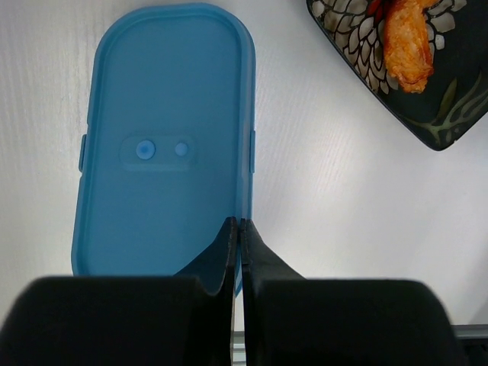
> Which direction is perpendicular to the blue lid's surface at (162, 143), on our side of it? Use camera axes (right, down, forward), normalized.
(-0.17, -0.13, -0.98)
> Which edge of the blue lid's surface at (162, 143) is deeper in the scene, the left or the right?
the left edge
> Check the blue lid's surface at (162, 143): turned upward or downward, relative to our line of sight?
upward
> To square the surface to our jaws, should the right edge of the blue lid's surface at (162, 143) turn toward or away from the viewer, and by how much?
turn it 10° away from the viewer
